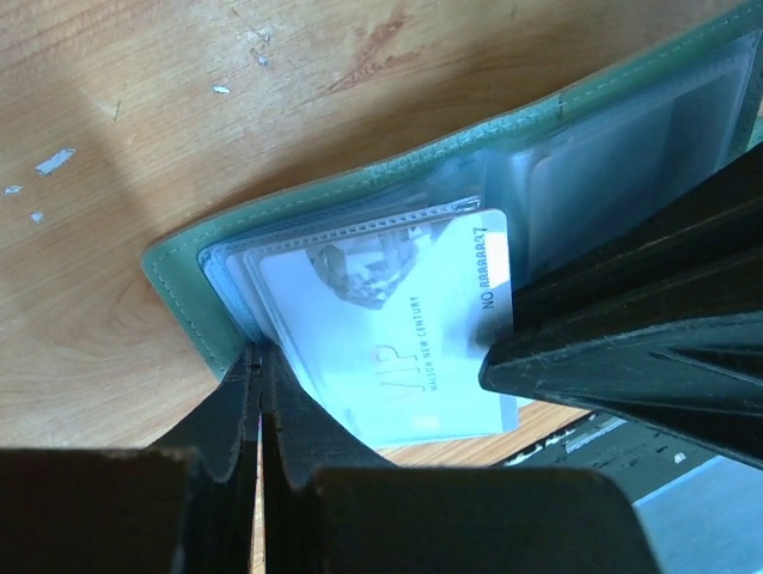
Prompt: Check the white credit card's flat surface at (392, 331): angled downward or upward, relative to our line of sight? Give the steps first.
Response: Normal (right, down, forward): [0.02, 0.64, -0.77]
Result: down

